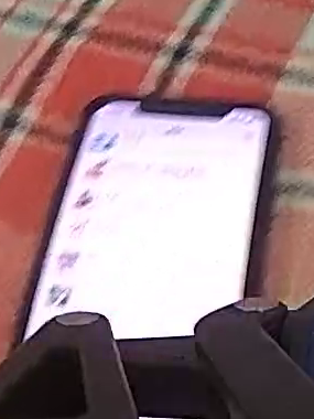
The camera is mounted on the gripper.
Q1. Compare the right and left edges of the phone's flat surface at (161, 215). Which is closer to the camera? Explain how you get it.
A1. Normal (right, down, forward): [-0.20, -0.61, -0.76]
Result: Right.

